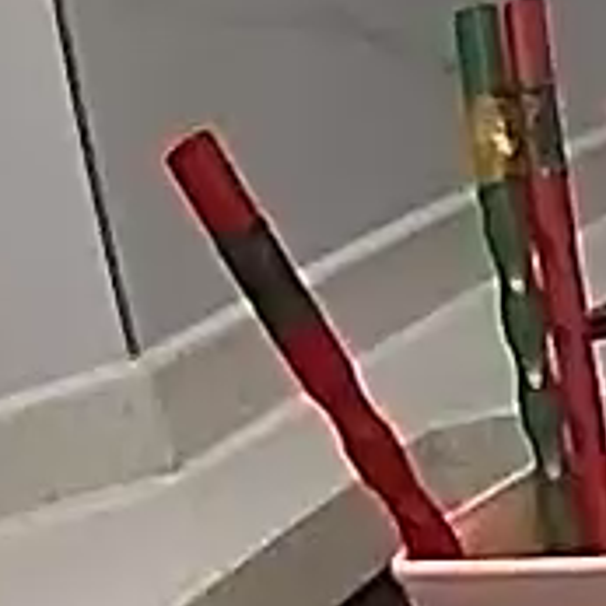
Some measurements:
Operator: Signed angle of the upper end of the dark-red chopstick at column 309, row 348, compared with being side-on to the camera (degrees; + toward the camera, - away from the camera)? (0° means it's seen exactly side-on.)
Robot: 2
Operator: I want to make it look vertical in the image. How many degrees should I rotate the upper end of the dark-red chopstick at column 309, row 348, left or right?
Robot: Turn it 32 degrees right
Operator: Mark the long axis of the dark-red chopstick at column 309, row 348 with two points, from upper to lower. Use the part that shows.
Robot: column 180, row 136 and column 443, row 560
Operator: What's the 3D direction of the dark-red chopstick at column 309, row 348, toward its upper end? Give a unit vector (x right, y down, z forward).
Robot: x=-0.55, y=-0.84, z=-0.02
